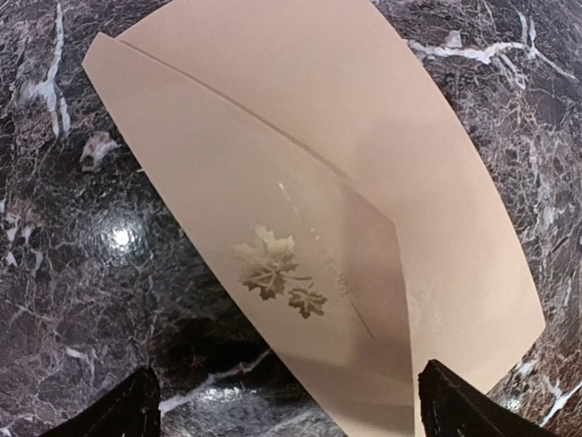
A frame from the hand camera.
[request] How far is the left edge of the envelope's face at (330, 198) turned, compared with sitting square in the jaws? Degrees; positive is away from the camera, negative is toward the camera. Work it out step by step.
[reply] Normal (right, down, forward): (0.11, 0.00, -0.99)
Line between the fingertips: (1.00, -0.02, 0.01)
Result: -6
